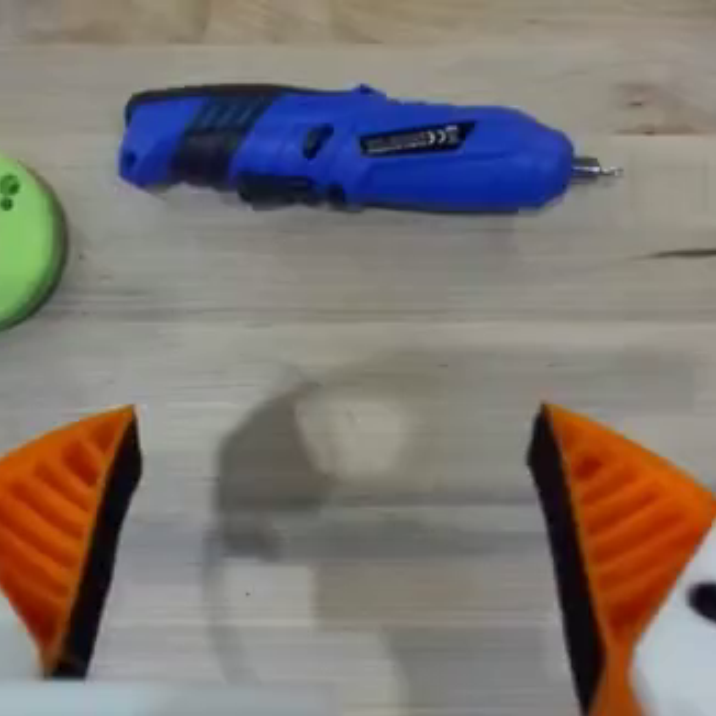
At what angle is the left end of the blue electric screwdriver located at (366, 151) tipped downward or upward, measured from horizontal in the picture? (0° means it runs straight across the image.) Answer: 4 degrees upward
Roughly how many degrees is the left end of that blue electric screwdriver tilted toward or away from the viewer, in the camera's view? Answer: 0 degrees
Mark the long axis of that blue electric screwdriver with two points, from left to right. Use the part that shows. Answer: (119, 132) and (618, 170)
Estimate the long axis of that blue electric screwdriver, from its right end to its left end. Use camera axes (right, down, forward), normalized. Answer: [-1.00, -0.09, -0.01]
